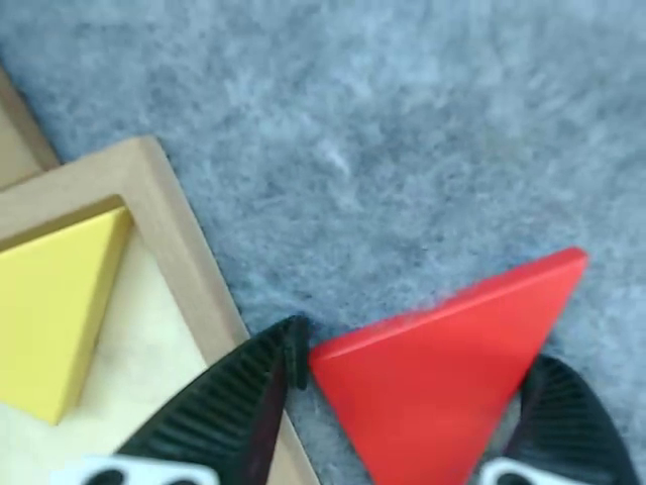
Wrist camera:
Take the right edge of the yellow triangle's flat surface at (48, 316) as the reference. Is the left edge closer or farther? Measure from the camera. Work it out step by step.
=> Normal (right, down, forward): [-0.10, 0.36, -0.93]
Result: farther
